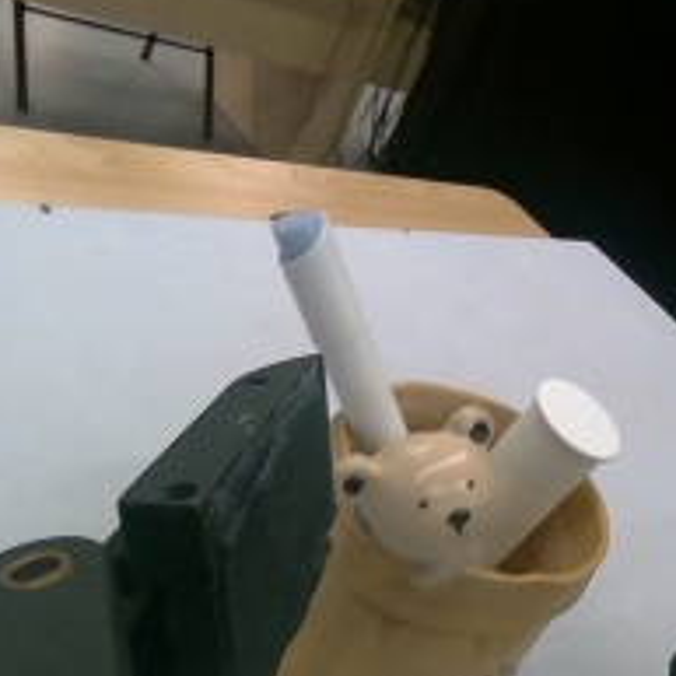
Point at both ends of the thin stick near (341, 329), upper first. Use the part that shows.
(295, 209) and (384, 444)
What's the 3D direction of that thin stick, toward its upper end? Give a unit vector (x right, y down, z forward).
(-0.32, -0.87, -0.38)
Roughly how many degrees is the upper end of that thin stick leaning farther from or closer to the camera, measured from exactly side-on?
22° closer
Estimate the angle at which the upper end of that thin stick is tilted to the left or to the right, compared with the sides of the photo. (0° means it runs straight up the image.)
21° left
